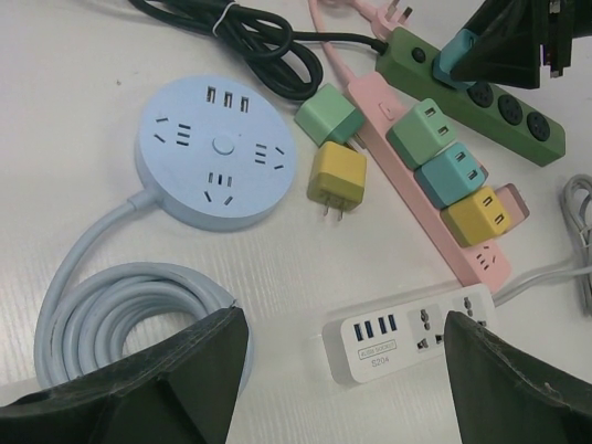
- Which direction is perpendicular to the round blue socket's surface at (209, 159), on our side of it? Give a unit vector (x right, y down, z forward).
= [0.36, -0.31, -0.88]
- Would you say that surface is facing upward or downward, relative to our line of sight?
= up
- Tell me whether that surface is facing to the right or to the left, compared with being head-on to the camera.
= right
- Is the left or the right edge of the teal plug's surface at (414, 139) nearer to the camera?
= right
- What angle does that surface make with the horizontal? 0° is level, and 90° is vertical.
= 88 degrees
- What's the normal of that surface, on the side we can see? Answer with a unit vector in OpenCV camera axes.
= [-0.72, 0.47, -0.50]
